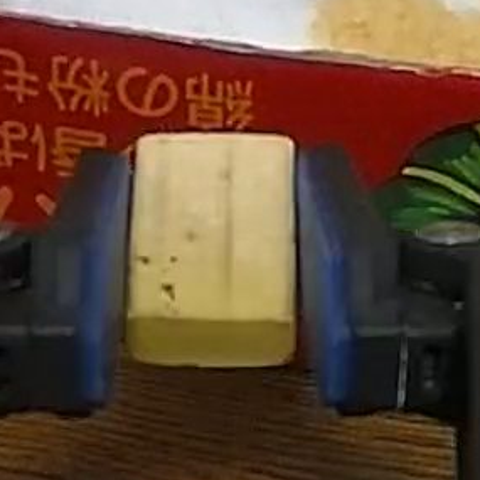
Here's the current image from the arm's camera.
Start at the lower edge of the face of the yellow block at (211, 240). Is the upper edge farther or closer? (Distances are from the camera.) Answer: Farther
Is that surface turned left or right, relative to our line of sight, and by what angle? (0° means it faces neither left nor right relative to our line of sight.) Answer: 2 degrees left
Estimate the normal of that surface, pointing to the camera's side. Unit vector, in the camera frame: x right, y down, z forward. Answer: x=-0.01, y=-0.46, z=-0.89
